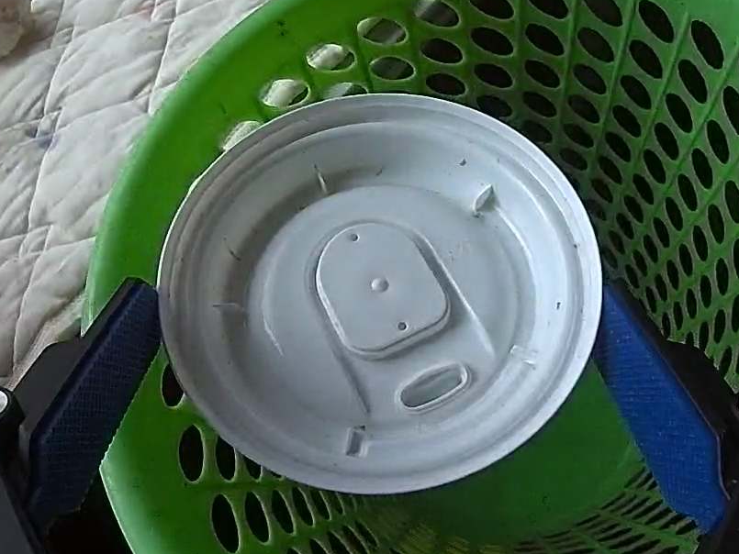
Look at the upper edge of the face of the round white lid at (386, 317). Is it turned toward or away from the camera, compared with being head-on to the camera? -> Away.
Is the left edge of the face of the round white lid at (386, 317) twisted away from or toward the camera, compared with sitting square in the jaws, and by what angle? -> 5 degrees away.
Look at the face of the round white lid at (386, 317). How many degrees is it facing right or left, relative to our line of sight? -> 3 degrees left.
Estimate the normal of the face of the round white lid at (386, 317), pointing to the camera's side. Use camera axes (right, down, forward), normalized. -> x=-0.08, y=-0.31, z=-0.95
